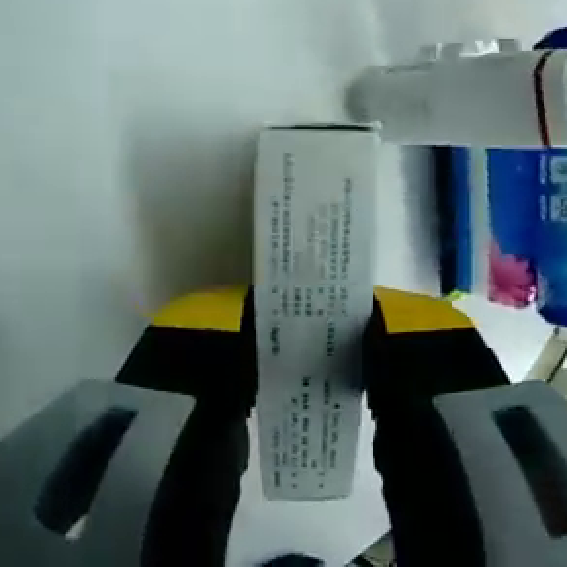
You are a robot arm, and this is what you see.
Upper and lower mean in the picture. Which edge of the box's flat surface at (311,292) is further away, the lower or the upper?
the lower edge
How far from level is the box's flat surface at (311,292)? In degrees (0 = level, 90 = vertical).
35°
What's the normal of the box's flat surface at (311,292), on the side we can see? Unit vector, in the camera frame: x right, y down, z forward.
(0.01, 0.29, -0.96)
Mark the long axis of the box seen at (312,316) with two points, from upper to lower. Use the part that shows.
(319,125) and (301,500)
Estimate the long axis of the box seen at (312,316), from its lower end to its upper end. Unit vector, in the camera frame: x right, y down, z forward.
(0.03, -0.96, -0.29)
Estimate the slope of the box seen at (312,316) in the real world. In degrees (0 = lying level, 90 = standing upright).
4°
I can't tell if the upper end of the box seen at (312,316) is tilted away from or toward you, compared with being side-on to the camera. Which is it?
toward me
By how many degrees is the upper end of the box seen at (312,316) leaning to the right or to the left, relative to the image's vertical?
3° to the right
